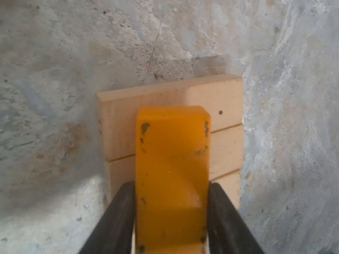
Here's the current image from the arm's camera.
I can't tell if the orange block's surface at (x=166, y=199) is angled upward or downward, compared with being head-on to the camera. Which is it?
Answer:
downward
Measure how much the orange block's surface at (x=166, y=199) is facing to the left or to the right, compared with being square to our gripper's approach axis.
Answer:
7° to the right
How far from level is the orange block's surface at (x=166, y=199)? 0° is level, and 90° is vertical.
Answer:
21°
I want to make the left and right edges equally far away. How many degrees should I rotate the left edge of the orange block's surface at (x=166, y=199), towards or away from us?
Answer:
turn it 7° away from us
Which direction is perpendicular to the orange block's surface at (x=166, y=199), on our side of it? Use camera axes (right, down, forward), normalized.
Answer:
[0.12, 0.29, -0.95]
